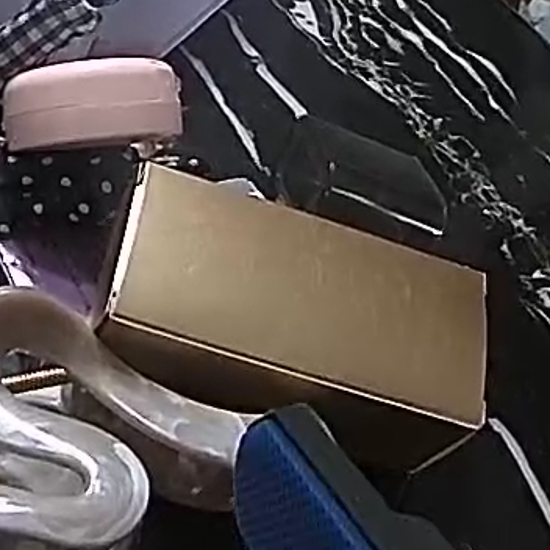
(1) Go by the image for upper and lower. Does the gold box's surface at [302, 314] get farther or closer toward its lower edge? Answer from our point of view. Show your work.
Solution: Normal (right, down, forward): [0.37, -0.42, -0.83]
Result: closer
